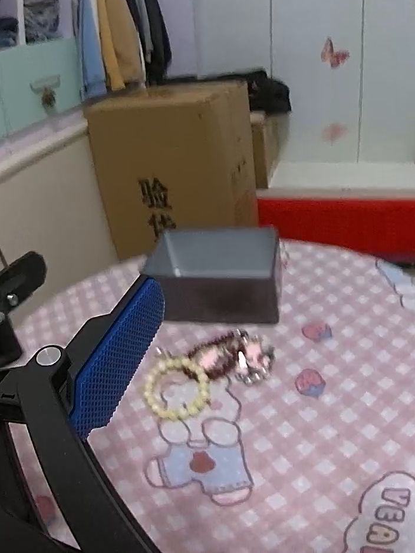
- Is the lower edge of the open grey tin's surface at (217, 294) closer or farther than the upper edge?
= Farther
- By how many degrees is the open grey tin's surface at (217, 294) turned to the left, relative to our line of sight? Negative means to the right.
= 14
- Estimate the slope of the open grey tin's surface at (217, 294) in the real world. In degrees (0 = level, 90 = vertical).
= 89°
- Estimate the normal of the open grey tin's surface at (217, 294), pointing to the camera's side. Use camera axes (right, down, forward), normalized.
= (-0.20, 0.61, -0.77)
